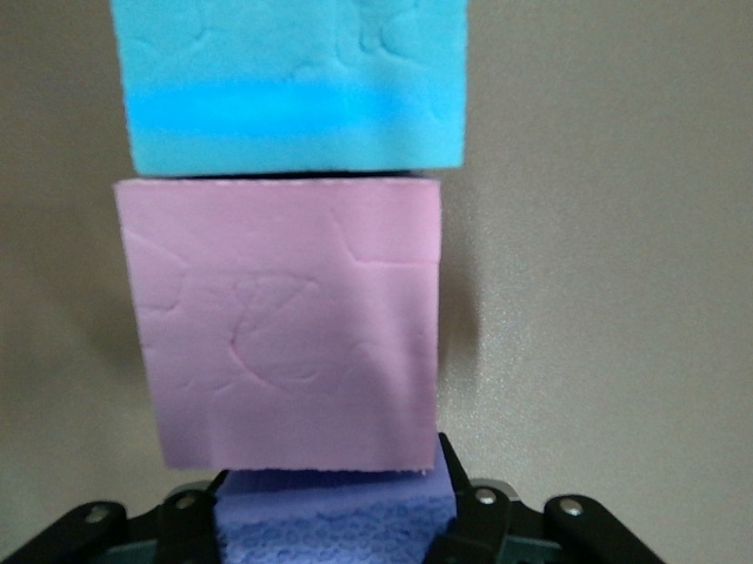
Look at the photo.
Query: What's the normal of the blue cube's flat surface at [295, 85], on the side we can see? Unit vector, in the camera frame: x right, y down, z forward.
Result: [0.03, 0.28, -0.96]
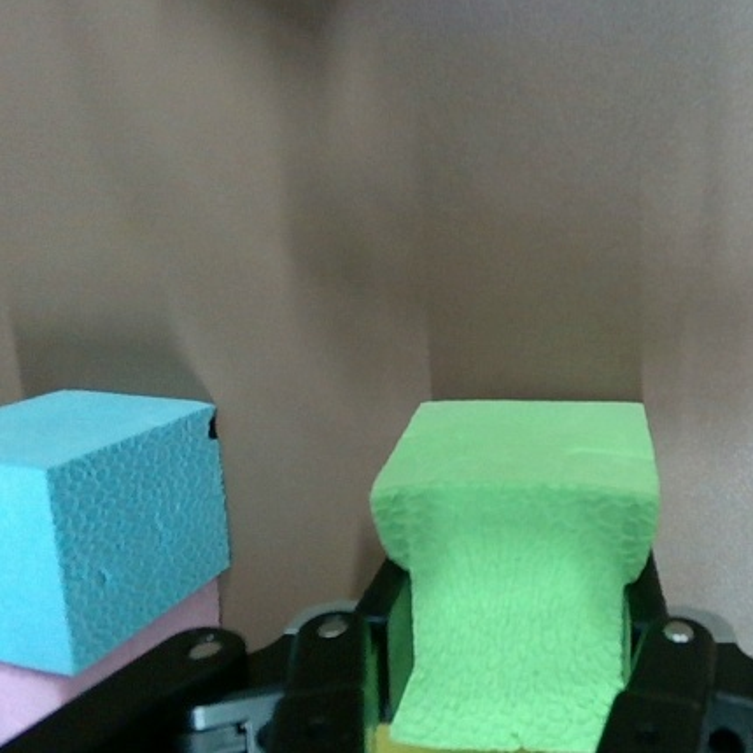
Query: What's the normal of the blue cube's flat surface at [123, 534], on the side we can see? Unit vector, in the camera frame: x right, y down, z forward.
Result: [0.88, 0.07, -0.48]
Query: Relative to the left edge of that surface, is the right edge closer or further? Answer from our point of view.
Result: Further
